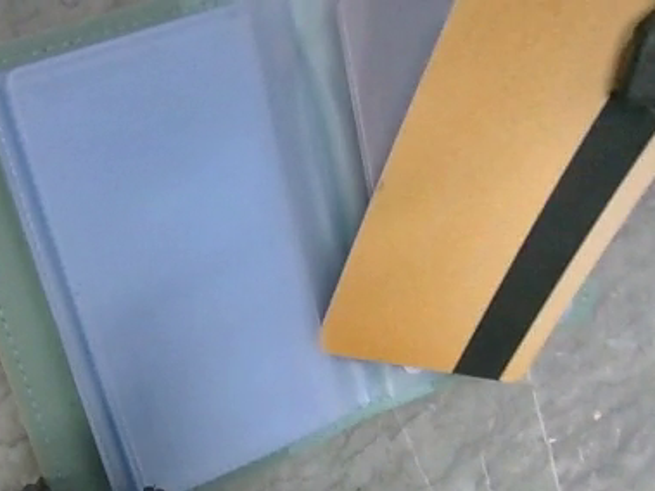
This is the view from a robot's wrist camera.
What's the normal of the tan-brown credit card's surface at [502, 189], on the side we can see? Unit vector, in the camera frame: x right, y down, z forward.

[0.21, 0.37, -0.91]

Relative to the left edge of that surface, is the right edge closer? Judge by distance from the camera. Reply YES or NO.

NO

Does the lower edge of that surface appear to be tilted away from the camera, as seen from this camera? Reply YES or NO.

YES

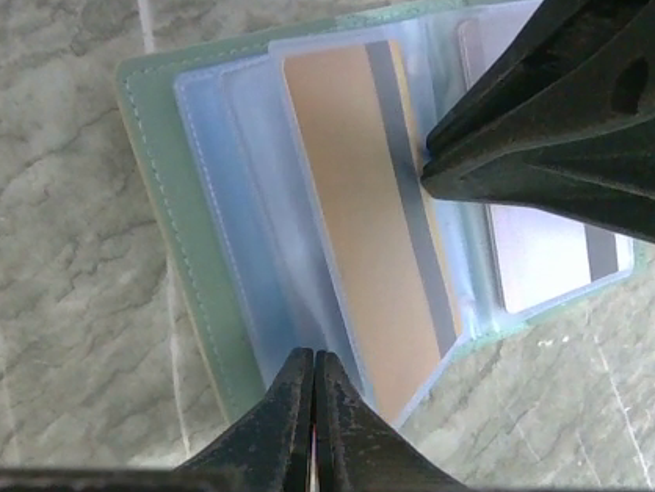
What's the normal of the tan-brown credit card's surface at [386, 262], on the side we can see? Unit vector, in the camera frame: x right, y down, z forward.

[0.47, 0.02, -0.88]

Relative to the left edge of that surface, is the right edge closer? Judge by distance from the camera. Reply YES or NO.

NO

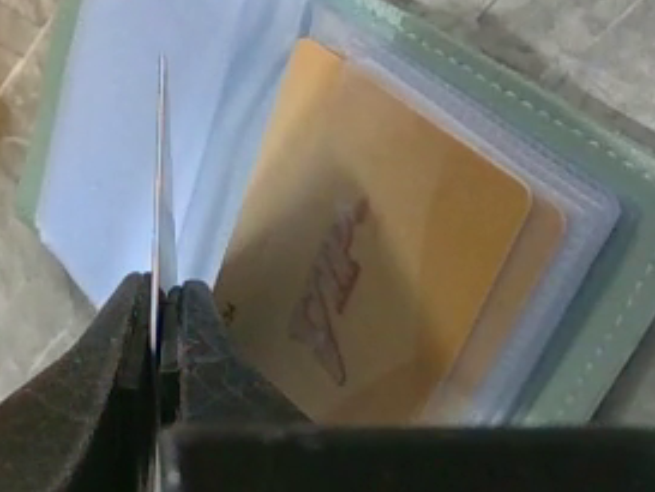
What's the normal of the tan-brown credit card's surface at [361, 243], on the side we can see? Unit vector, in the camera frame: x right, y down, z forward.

[-0.70, 0.07, -0.71]

